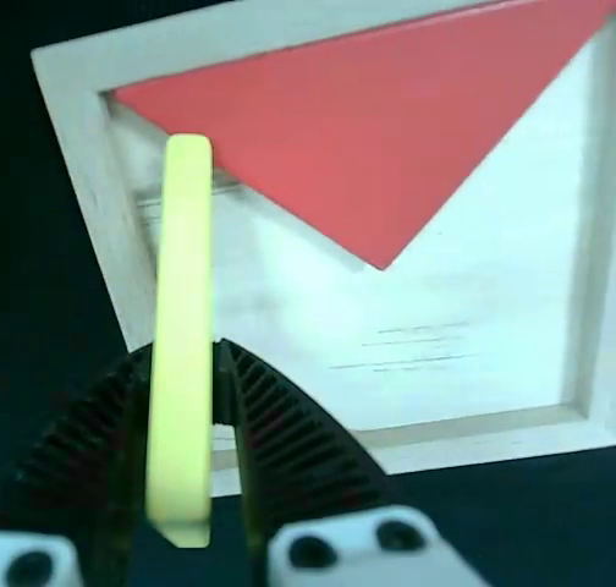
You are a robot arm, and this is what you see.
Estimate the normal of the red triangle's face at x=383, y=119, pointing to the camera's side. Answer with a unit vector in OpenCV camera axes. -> (0.14, 0.46, -0.87)
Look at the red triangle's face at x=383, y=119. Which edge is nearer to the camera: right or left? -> Left.
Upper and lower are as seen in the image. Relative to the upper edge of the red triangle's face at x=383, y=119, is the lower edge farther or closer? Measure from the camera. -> Farther.
